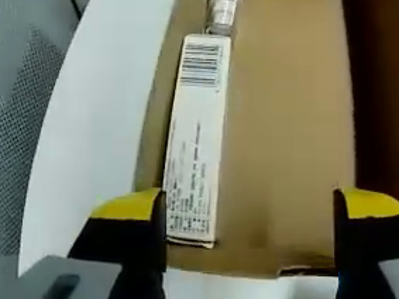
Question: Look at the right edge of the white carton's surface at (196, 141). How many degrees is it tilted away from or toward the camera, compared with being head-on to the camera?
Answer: 7° toward.

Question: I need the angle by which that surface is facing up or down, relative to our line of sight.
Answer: 14° up.

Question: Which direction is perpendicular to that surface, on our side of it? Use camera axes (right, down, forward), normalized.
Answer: x=-0.10, y=-0.22, z=-0.97

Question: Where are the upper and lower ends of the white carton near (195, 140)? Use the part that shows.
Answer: (208, 34) and (185, 245)

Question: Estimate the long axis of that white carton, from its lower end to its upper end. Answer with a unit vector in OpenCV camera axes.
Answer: x=0.10, y=-0.97, z=0.21

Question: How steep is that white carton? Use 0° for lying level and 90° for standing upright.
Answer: 0°.

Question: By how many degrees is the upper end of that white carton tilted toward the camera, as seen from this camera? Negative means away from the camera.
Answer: -16

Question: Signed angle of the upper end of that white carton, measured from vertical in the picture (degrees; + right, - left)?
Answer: 6

